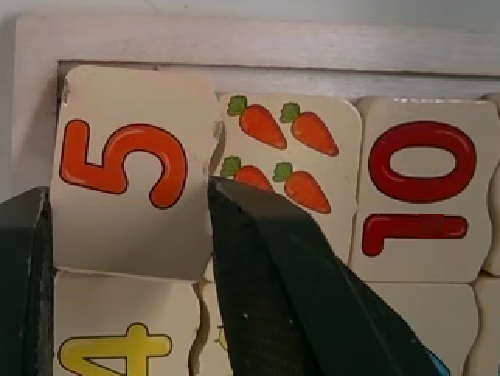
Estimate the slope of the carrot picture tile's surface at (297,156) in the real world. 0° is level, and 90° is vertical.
0°
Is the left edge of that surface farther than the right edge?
no
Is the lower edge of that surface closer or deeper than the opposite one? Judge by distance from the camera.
deeper
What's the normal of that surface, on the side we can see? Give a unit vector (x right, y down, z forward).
x=0.32, y=0.19, z=-0.93
